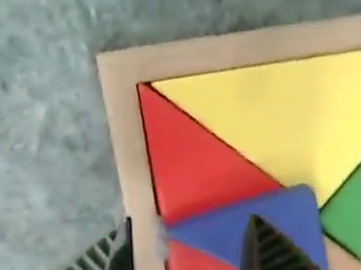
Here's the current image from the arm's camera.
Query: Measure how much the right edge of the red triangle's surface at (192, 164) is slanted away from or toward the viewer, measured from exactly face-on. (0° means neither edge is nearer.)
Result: Away from the viewer by 4 degrees.
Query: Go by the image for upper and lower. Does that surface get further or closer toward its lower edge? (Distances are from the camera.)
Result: Further.
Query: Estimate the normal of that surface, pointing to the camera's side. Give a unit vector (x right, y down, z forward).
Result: (0.05, 0.21, -0.98)
